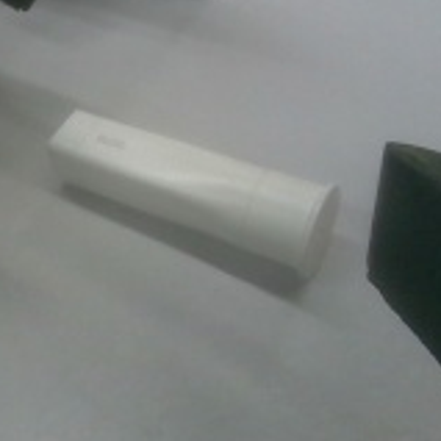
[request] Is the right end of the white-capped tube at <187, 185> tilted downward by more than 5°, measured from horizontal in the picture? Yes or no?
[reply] Yes
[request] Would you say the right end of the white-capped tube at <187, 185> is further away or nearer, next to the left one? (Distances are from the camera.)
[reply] Nearer
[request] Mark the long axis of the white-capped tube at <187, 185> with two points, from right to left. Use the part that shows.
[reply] <330, 236> and <52, 138>
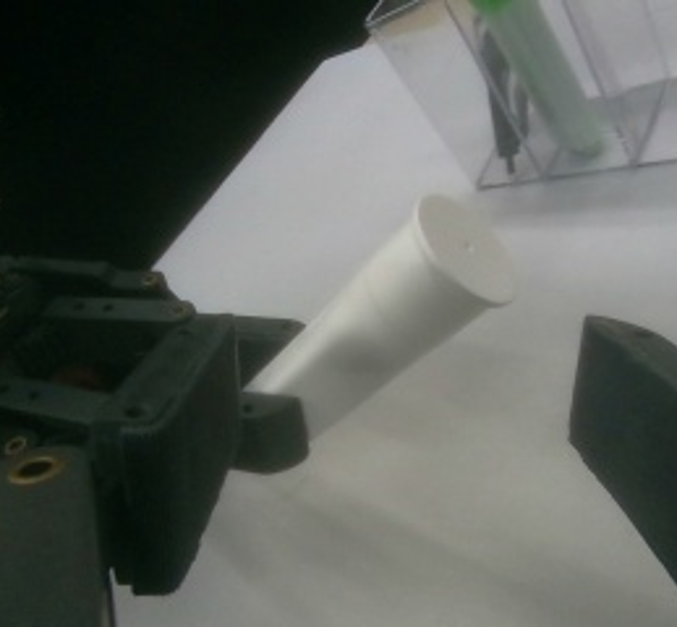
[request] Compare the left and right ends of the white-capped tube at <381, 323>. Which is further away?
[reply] Left
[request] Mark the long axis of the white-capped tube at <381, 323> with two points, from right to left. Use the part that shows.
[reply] <489, 229> and <274, 416>
